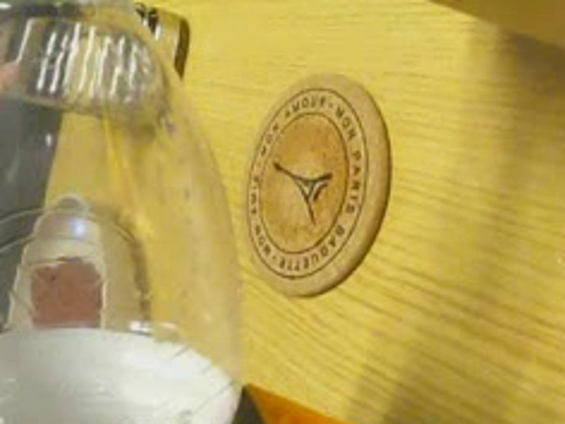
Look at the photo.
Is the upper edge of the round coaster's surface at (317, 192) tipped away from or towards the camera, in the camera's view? Away.
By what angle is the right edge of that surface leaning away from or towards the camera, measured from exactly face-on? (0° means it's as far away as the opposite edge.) Towards by 50 degrees.
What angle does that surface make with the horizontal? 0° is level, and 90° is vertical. 1 degree.
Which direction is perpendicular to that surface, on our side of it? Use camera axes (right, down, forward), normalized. [-0.78, -0.16, -0.61]
